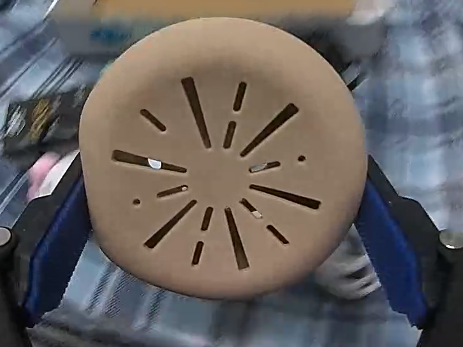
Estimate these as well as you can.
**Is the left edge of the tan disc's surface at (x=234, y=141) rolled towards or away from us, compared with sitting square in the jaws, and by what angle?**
away from us by 3°

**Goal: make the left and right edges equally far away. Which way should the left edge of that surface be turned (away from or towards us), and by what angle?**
turn it towards us by 1°

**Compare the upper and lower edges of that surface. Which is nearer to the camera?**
the upper edge

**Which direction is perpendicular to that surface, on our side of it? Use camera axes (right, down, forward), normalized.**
(-0.02, 0.26, -0.97)

